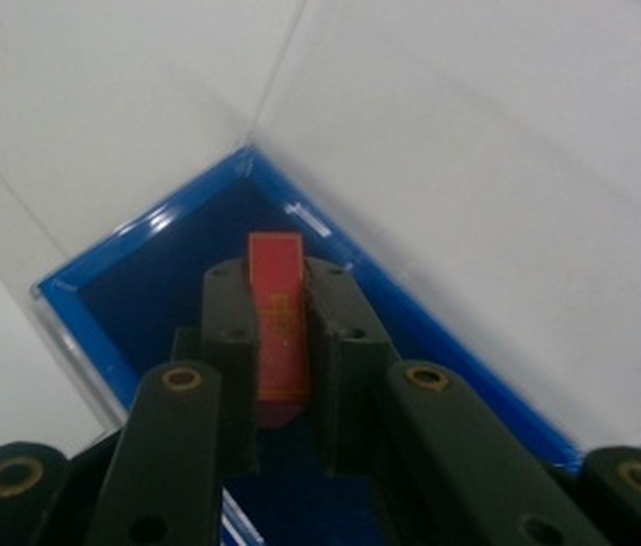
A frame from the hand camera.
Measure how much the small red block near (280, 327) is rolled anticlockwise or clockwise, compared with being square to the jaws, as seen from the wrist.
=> 1° anticlockwise
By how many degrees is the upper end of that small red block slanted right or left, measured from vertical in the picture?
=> 4° left
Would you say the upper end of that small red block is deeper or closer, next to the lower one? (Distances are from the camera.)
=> deeper
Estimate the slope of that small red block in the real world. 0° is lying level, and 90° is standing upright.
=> 1°
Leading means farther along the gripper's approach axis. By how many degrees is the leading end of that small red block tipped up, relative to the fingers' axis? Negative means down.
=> 46
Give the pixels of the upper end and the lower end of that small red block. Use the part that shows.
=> (274, 231) and (286, 426)
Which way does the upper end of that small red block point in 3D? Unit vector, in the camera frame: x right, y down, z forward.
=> [-0.09, -0.90, 0.43]
